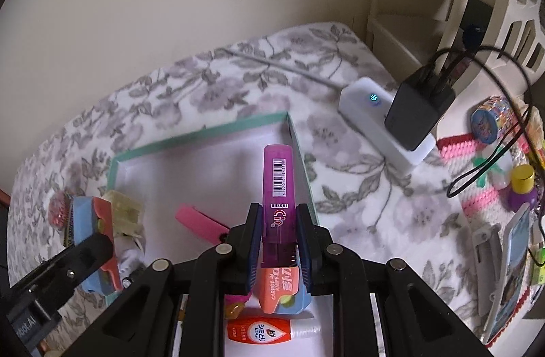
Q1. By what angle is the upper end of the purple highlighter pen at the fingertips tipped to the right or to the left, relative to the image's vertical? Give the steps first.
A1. Ends: upper column 277, row 144; lower column 281, row 267
Result: left by 2 degrees

